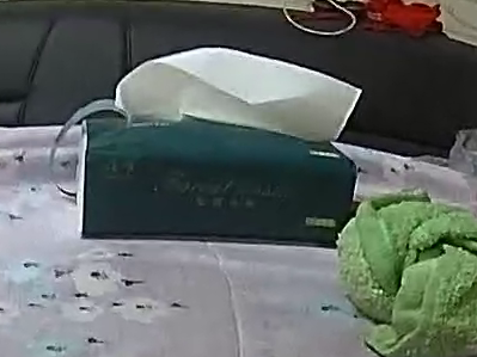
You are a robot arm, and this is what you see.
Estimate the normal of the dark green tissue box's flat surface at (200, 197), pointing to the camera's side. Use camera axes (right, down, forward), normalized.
(0.19, 0.19, -0.96)
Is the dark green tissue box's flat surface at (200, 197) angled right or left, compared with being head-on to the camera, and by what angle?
8 degrees right
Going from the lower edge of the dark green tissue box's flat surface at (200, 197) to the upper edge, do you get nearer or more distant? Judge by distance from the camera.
nearer
